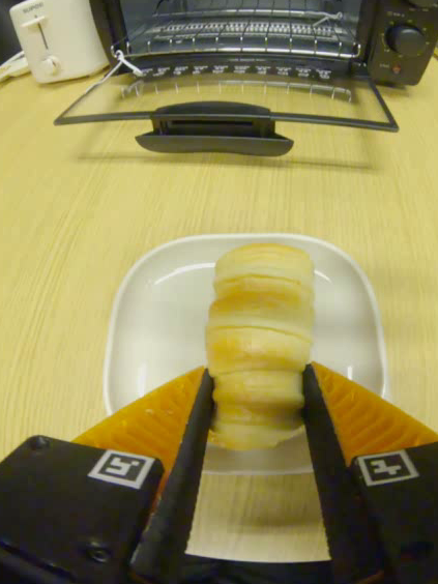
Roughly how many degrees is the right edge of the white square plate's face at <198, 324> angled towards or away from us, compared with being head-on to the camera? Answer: 10 degrees towards us
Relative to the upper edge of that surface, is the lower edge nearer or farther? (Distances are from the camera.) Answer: Nearer
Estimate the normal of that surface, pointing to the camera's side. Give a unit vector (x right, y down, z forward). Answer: [-0.12, -0.36, -0.93]
